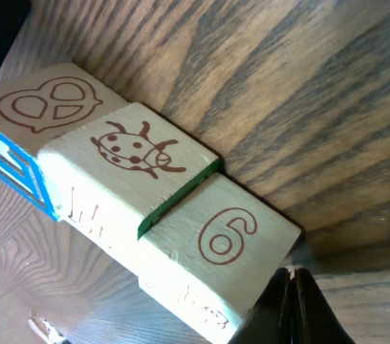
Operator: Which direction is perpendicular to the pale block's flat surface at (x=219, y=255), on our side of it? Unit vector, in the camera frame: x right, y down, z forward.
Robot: [0.05, -0.59, -0.81]
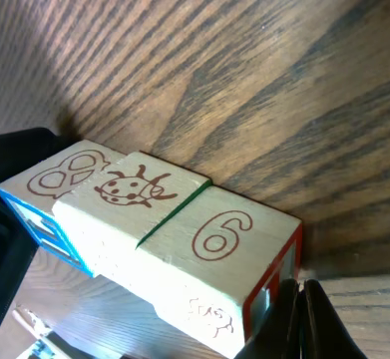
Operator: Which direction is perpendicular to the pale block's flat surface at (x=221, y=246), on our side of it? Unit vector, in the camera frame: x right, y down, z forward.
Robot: [-0.12, -0.77, -0.63]
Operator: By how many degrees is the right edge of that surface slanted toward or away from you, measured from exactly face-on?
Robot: Toward by 7°
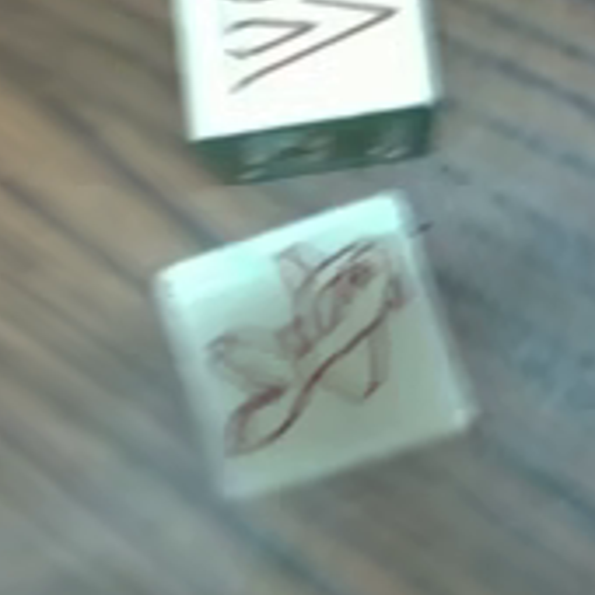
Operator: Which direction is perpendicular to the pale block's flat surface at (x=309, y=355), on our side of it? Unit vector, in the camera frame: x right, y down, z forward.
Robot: [-0.07, -0.08, -0.99]
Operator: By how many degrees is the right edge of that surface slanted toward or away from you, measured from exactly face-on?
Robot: Toward by 3°
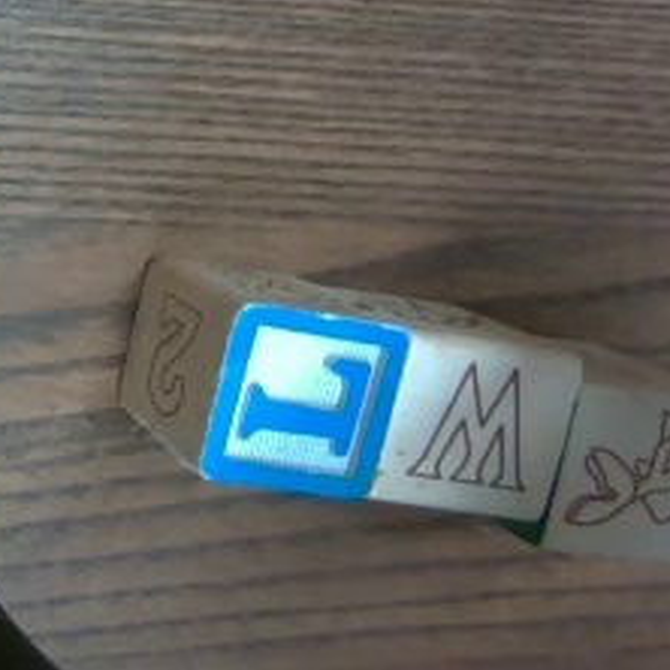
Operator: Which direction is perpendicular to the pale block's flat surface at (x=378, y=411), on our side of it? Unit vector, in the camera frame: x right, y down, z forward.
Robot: [0.56, 0.29, -0.78]
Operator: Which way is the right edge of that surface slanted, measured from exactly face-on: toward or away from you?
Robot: Away
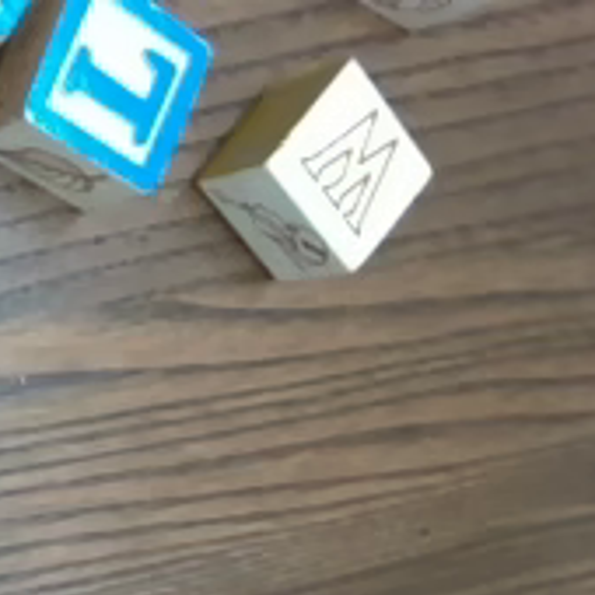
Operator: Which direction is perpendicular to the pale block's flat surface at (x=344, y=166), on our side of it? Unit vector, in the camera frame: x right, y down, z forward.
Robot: [0.56, -0.02, -0.83]
